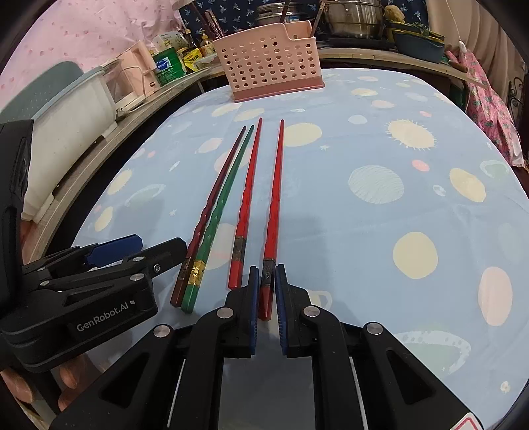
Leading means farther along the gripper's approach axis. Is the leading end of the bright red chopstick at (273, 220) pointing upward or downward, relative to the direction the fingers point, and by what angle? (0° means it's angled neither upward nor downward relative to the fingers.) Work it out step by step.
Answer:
Ends: upper (282, 119); lower (263, 320)
Axis, lower to upper (right, down, forward): [0.10, -0.78, 0.62]
Fingers: [0.01, -0.22, 0.98]
Result: 39 deg upward
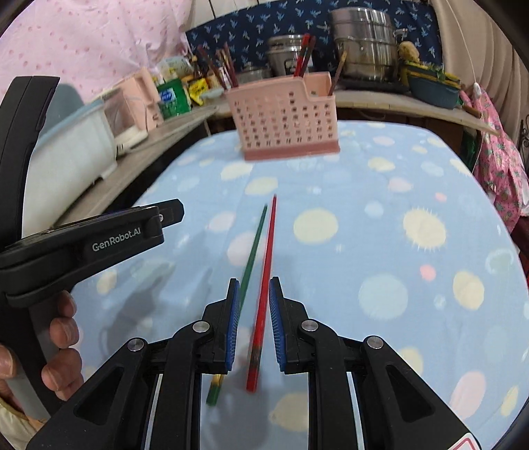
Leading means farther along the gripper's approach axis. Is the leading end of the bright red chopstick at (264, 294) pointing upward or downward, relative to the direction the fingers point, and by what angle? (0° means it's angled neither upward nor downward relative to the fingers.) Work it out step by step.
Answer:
Ends: upper (274, 194); lower (250, 392)
Axis, lower to upper (right, down, forward): [0.10, -0.70, 0.71]
Fingers: [-0.05, -0.22, 0.97]
Result: 32 deg upward
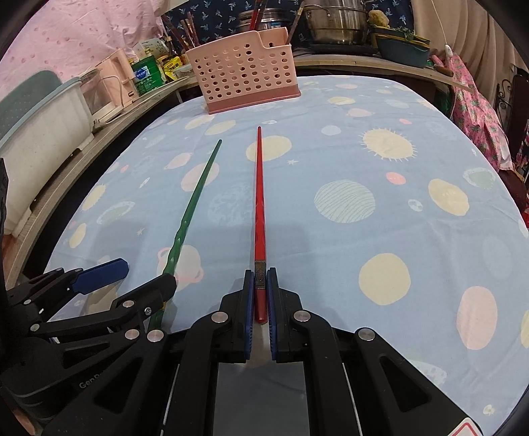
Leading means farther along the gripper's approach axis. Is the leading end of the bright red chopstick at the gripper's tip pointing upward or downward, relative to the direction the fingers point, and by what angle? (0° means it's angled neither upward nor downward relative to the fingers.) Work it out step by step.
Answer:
Ends: upper (259, 126); lower (260, 323)
Axis, lower to upper (right, down, forward): [-0.02, -0.74, 0.68]
Fingers: [-0.01, -0.22, 0.98]
Result: 35 deg upward
